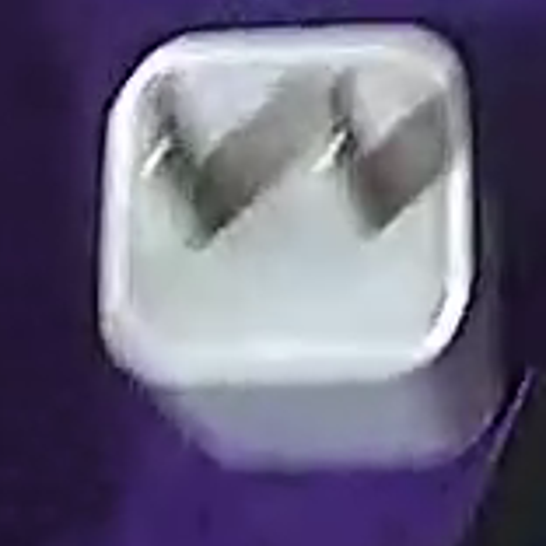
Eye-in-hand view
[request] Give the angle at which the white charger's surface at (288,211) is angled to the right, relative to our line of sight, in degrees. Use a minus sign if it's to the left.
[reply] -8
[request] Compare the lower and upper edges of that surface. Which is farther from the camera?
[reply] Upper.
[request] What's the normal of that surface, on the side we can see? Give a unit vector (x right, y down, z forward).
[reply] x=-0.14, y=-0.25, z=-0.96
